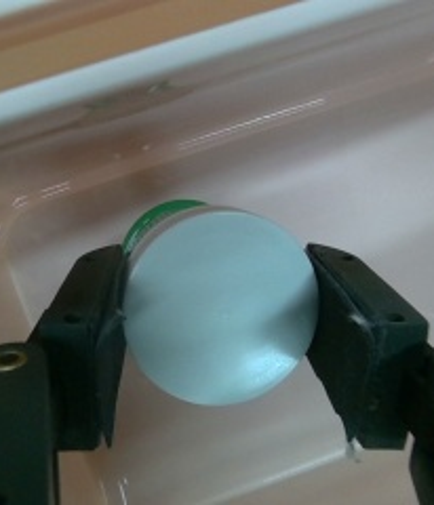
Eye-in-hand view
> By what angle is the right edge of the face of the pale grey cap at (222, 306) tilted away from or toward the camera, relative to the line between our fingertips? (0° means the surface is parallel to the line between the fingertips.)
5° away
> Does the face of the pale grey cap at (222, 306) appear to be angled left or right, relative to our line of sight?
Right
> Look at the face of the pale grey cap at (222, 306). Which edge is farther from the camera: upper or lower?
Lower
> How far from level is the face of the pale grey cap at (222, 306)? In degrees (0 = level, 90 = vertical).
5°
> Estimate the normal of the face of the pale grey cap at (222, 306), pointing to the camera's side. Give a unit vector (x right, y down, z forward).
(0.18, 0.08, -0.98)
